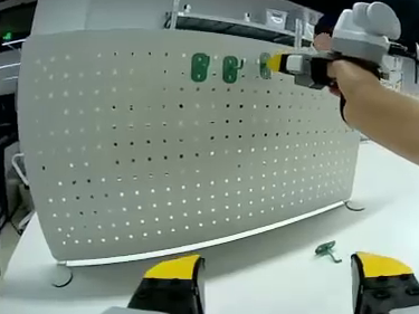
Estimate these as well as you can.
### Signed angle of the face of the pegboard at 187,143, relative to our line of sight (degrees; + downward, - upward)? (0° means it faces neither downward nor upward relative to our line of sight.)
12

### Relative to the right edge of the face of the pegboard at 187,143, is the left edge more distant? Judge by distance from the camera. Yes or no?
No.

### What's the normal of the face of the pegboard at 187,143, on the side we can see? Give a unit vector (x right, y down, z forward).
(0.33, 0.25, -0.91)

